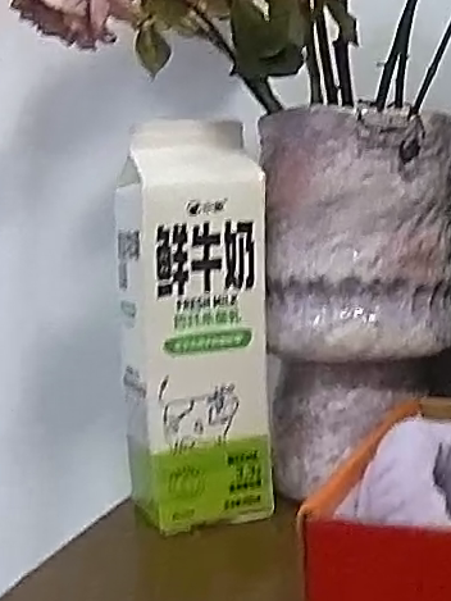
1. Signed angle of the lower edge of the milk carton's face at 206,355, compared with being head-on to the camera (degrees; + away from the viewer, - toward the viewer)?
6
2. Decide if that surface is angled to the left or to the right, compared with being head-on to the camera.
Right.
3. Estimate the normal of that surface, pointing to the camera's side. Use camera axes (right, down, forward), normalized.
[0.31, 0.06, -0.95]
